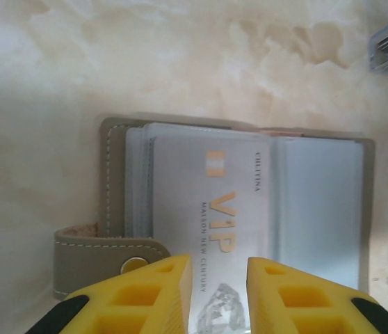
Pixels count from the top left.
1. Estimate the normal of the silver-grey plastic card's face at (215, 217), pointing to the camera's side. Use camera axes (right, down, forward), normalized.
x=0.33, y=-0.02, z=-0.94
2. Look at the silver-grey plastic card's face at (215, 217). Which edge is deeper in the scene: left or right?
Right.
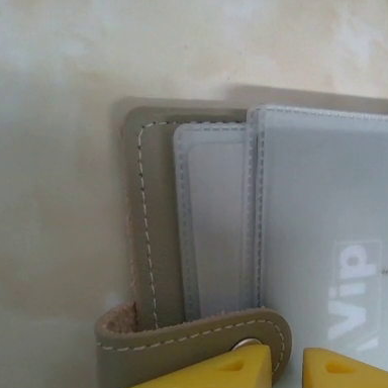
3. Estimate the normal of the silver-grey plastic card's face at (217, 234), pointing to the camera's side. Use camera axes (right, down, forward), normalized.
x=0.07, y=-0.03, z=-1.00
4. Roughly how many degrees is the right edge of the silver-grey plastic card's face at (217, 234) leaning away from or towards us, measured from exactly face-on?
7° away.
